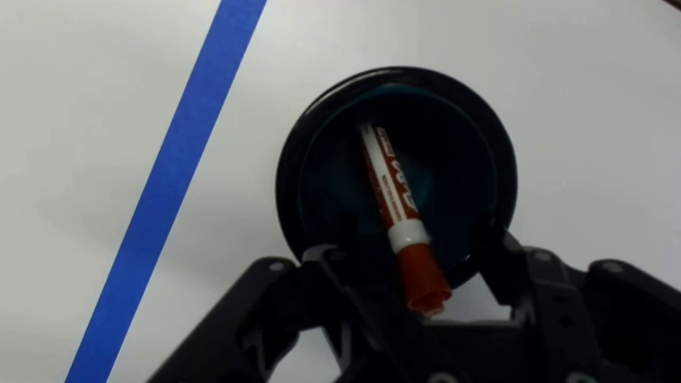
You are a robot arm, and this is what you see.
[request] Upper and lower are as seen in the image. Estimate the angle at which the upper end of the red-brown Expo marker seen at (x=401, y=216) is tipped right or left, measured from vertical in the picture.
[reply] 18 degrees left.
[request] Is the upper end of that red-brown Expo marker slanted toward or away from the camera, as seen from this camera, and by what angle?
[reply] 32 degrees away.
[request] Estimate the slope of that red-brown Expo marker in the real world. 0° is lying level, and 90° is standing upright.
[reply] 46 degrees.
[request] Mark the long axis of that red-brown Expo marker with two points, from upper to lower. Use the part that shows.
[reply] (x=370, y=123) and (x=433, y=315)
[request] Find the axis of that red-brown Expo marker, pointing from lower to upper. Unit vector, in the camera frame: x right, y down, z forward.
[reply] (-0.18, -0.79, 0.59)
